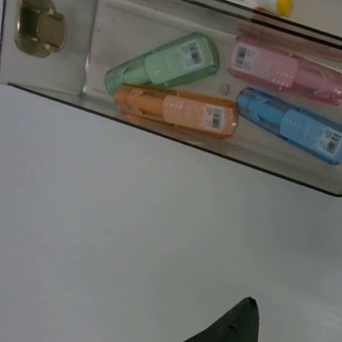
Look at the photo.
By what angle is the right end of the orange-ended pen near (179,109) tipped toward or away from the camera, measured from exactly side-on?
27° toward.
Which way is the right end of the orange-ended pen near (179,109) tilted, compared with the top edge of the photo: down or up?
Down.
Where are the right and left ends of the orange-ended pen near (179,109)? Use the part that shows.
(236,121) and (114,96)
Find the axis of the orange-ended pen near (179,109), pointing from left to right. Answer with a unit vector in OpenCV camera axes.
(0.88, 0.17, -0.45)
